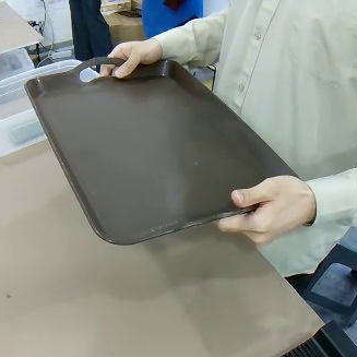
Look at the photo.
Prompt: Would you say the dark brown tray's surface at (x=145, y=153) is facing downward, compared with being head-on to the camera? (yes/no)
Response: no

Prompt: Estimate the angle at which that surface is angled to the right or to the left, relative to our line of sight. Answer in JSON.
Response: {"direction": "right", "degrees": 10}

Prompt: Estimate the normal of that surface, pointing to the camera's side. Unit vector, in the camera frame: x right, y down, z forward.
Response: [0.17, -0.74, -0.65]

